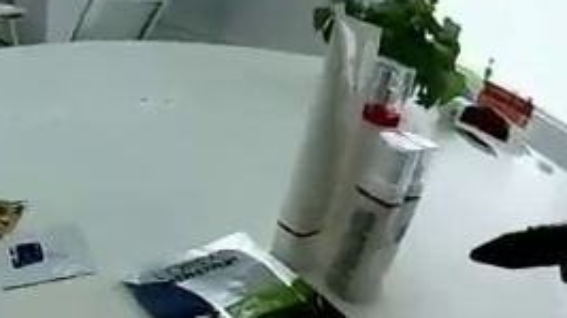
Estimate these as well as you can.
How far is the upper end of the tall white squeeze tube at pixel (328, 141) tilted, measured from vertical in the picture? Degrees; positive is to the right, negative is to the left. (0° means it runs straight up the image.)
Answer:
16
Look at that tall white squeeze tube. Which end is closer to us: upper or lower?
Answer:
Upper.
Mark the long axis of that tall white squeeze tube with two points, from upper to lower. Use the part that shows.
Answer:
(362, 16) and (288, 266)
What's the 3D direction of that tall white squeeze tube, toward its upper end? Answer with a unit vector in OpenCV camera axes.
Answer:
x=0.25, y=-0.91, z=-0.33
